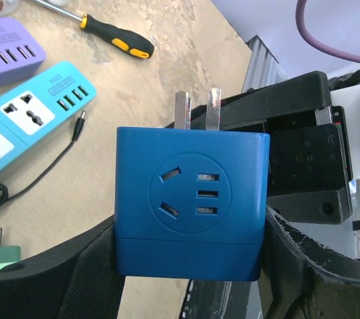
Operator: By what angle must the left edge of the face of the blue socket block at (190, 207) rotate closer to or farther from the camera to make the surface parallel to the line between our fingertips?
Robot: 0 deg
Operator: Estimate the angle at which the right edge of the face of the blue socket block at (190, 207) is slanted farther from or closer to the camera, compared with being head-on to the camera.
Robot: 4 deg closer to the camera
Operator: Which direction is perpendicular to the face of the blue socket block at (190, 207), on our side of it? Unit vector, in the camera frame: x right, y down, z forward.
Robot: [-0.11, 0.01, -0.99]
